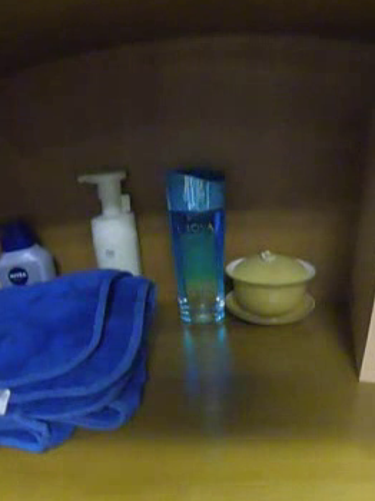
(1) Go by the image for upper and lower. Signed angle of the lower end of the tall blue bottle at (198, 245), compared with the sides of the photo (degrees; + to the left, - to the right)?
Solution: -5
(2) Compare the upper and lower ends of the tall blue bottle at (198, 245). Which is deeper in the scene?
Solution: The lower end
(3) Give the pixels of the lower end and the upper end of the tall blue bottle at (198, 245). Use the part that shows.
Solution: (205, 323) and (191, 169)
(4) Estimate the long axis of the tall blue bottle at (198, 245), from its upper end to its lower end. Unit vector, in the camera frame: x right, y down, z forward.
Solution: x=0.10, y=0.93, z=0.35
